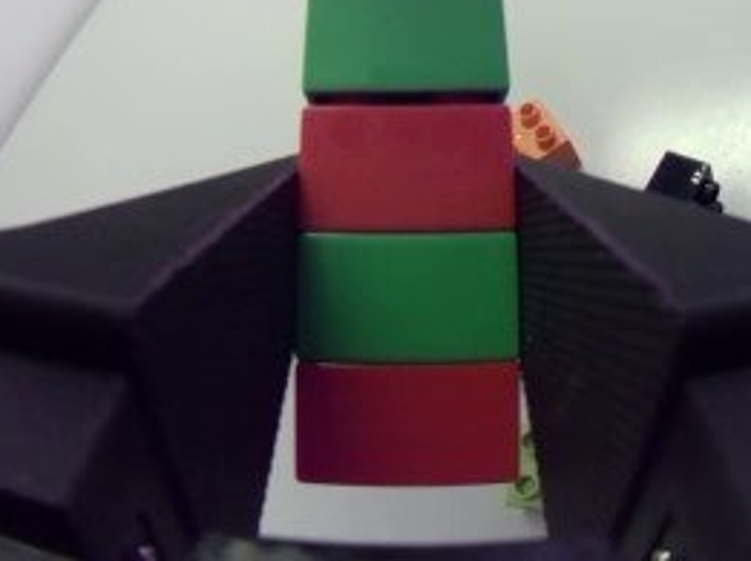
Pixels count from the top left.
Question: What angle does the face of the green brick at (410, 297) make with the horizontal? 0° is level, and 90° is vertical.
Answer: 44 deg.

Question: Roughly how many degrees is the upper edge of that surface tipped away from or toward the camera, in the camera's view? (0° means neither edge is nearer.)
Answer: Toward the camera by 10 deg.

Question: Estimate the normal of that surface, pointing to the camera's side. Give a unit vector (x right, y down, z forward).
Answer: (-0.03, 0.15, -0.99)

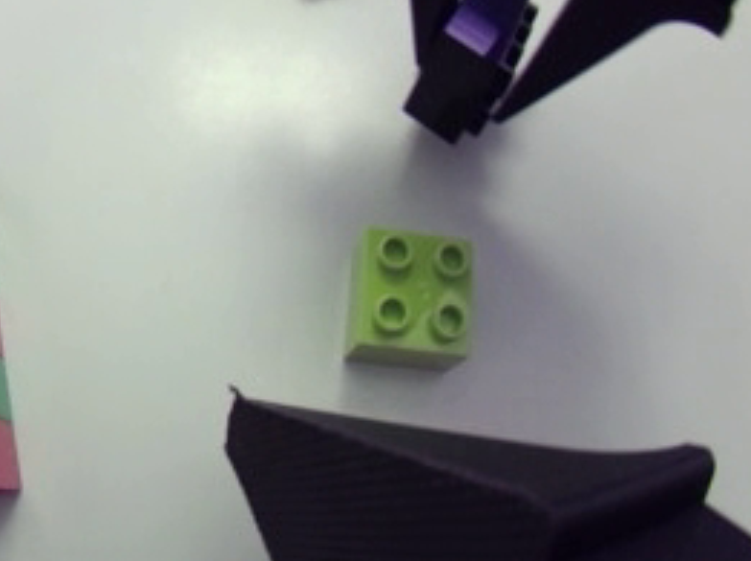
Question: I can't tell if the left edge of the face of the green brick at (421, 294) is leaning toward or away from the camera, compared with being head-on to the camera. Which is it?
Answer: Toward the camera.

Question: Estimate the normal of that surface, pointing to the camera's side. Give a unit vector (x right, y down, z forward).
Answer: (0.24, -0.30, -0.93)

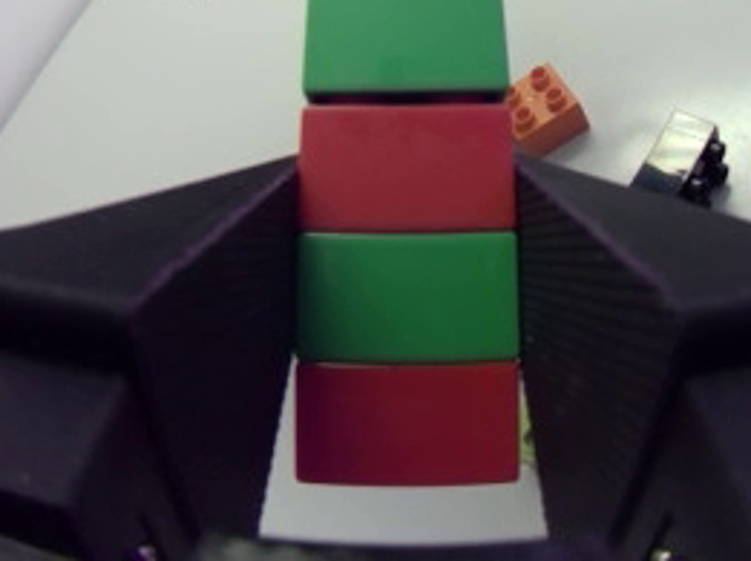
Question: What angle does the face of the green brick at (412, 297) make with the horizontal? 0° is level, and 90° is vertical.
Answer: 38 deg.

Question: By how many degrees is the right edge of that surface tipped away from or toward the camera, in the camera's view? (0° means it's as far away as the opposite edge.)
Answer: 0 deg.

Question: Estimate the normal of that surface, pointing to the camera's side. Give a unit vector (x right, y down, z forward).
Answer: (-0.05, 0.04, -1.00)

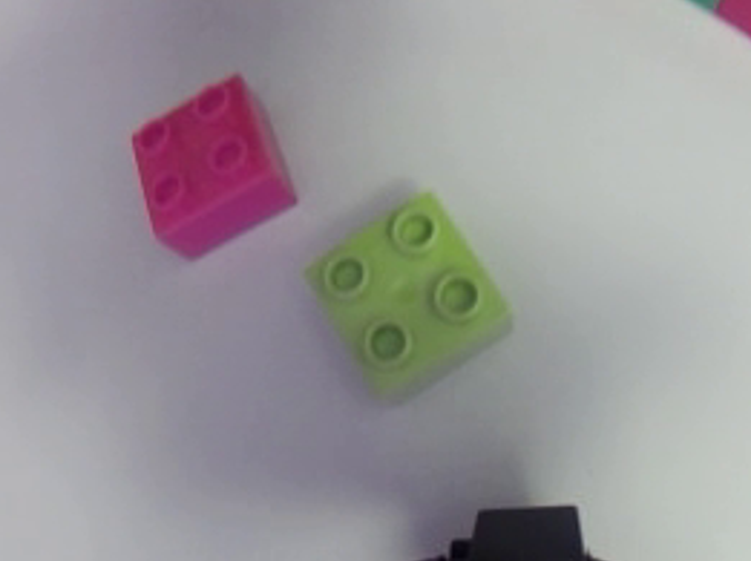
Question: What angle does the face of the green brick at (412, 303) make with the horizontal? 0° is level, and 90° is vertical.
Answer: 2 deg.

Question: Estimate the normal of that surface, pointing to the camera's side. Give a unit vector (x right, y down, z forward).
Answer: (-0.21, -0.29, -0.93)

